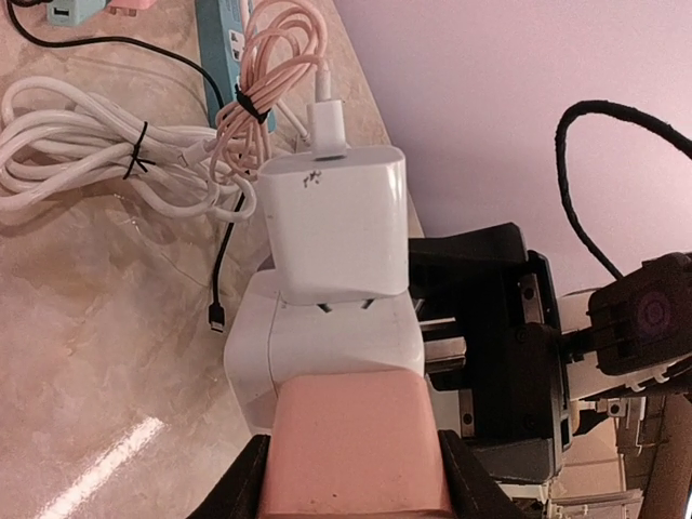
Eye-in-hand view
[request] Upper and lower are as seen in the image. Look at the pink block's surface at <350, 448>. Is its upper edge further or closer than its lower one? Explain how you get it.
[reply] Normal (right, down, forward): (-0.09, -0.88, -0.47)
Result: further
